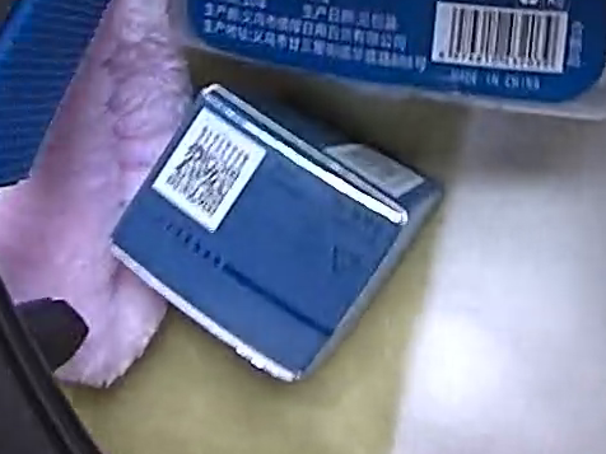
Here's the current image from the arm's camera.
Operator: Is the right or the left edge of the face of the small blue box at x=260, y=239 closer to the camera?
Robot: the right edge
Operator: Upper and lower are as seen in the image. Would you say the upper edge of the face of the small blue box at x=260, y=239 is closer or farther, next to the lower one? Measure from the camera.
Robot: closer
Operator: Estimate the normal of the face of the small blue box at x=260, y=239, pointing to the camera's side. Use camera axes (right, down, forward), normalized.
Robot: (-0.30, 0.16, -0.94)
